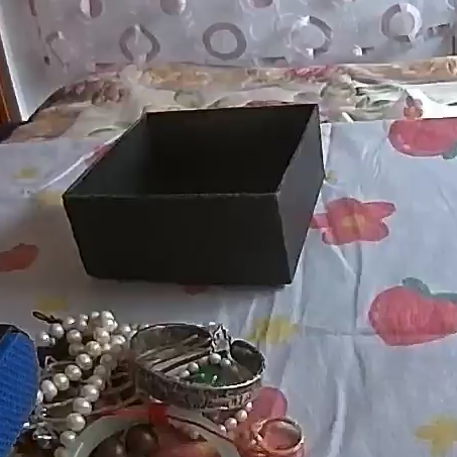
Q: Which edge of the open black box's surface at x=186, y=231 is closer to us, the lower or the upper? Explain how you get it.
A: Normal (right, down, forward): (-0.25, 0.52, -0.81)
Result: the upper edge
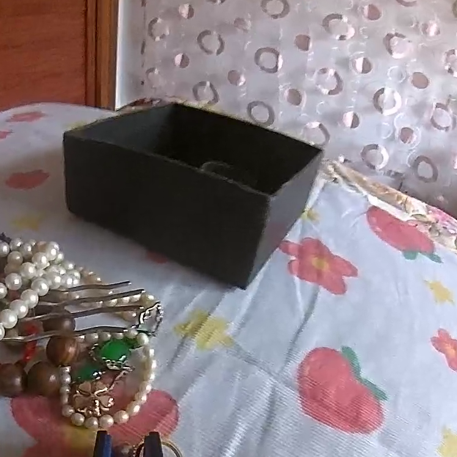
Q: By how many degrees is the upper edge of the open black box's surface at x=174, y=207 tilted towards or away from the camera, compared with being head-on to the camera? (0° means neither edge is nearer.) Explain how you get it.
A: Normal (right, down, forward): (-0.42, 0.39, -0.82)
Result: towards the camera by 25 deg
